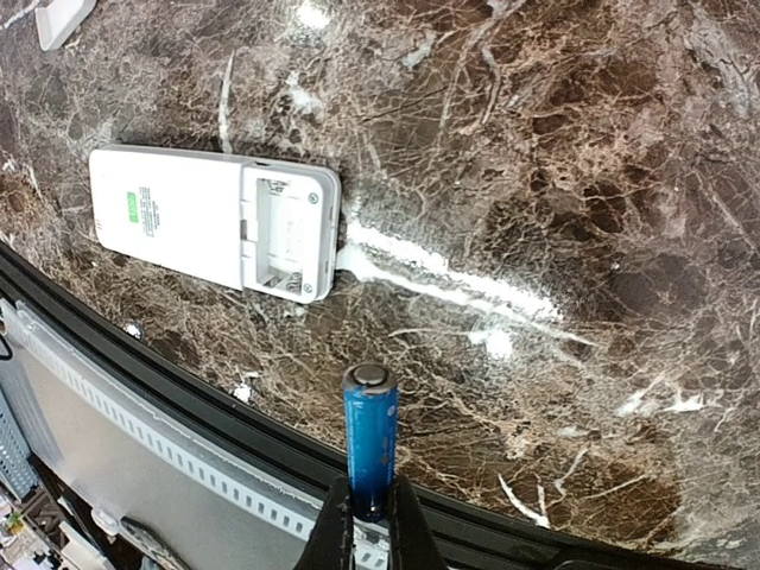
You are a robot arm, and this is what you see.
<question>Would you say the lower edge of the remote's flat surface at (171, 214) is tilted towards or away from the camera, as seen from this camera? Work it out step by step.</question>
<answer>Normal (right, down, forward): [-0.29, 0.40, -0.87]
Result: away from the camera</answer>
